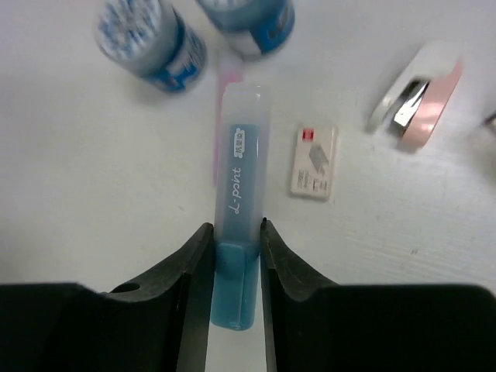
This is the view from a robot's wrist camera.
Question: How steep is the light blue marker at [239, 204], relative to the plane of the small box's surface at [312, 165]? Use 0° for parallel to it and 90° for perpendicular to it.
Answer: 2 degrees.

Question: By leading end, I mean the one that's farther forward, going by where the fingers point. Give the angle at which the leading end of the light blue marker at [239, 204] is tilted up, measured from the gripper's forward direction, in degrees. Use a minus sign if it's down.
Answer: 40

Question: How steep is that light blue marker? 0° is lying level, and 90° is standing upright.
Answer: 2 degrees.

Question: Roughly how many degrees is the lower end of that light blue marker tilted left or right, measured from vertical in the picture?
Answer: 4 degrees left.

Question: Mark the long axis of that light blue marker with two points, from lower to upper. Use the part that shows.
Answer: [231, 329] and [247, 83]

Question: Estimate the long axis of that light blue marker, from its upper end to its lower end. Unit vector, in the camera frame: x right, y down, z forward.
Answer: [-0.06, 1.00, -0.01]

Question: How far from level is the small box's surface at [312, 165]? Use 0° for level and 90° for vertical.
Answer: 1 degree.

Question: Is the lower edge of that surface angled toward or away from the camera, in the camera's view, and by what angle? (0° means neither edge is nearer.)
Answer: 8 degrees toward.

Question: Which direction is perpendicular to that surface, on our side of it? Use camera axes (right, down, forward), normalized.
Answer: [-0.33, -0.07, -0.94]

